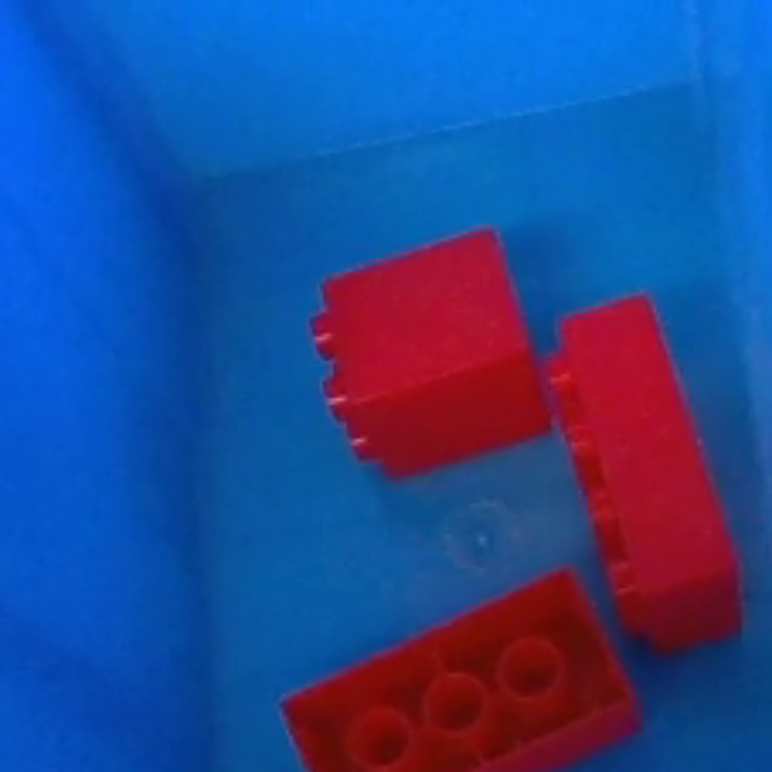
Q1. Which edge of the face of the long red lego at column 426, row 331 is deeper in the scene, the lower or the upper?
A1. The upper edge.

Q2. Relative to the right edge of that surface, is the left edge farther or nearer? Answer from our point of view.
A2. Farther.

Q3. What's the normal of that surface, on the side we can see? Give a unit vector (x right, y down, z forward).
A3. x=-0.26, y=-0.50, z=-0.83

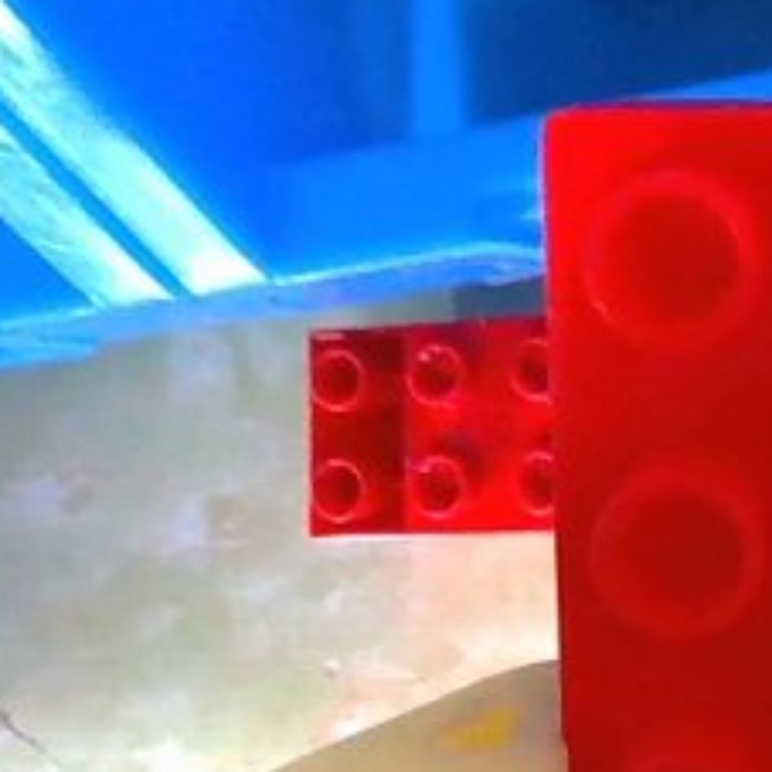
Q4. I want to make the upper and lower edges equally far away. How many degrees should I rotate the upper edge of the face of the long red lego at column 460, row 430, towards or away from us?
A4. Turn it 2 degrees away from us.

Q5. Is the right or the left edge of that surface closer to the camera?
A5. The right edge.

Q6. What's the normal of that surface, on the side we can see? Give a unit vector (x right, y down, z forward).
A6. x=-0.50, y=-0.01, z=-0.86

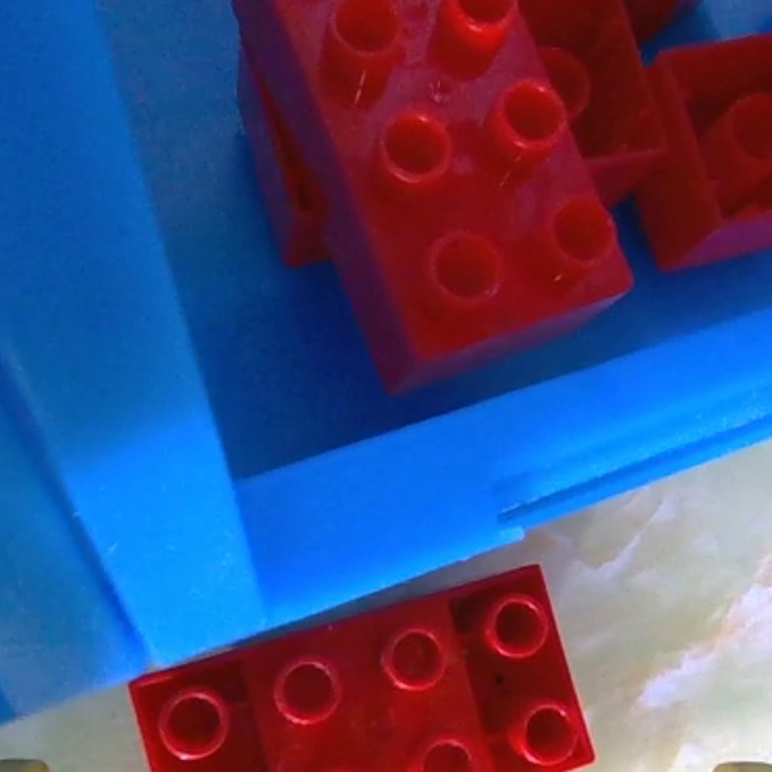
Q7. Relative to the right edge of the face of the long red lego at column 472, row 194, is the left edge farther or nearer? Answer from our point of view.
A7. Nearer.

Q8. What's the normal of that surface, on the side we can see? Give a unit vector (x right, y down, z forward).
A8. x=0.18, y=-0.20, z=-0.96

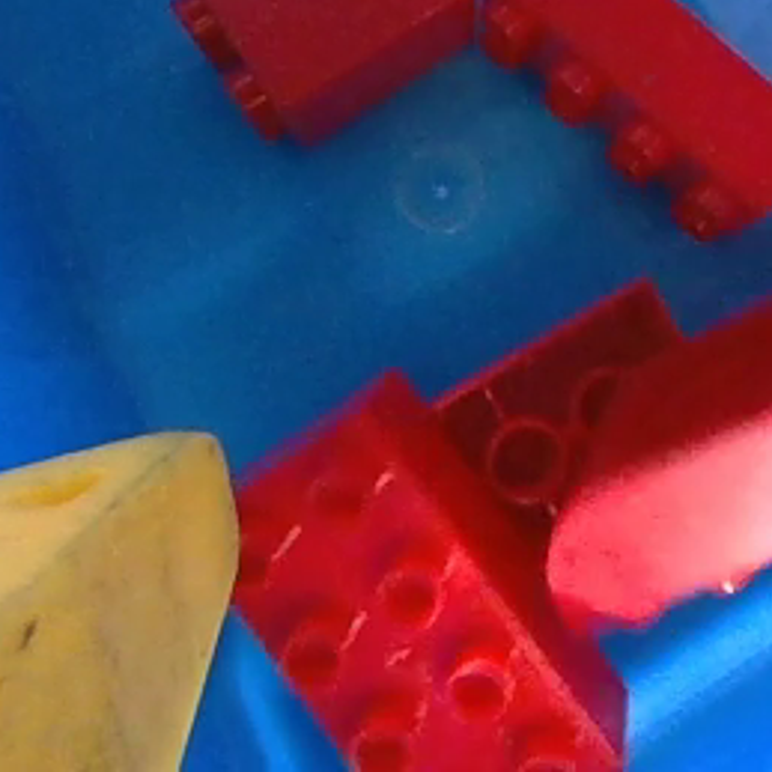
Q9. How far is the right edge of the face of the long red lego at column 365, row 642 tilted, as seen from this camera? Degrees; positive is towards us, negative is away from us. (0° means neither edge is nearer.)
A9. 8

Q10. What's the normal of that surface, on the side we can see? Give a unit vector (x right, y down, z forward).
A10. x=-0.13, y=0.07, z=-0.99

